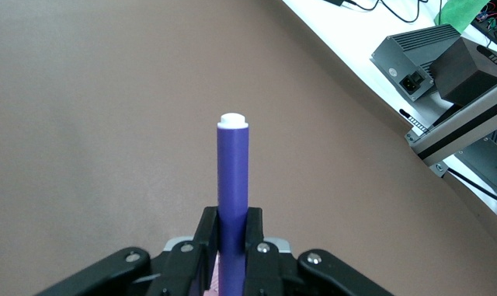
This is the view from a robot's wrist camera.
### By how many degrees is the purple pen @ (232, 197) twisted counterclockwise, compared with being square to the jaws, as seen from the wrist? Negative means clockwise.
-2

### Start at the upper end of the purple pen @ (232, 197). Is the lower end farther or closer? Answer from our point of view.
farther

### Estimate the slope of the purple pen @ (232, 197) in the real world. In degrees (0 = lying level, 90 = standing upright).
36°

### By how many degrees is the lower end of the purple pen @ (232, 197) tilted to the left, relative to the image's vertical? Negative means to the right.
1

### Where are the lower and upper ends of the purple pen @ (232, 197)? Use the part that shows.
(231, 295) and (233, 113)

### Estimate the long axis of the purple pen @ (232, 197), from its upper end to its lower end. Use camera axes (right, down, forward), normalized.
(-0.01, 0.99, 0.13)

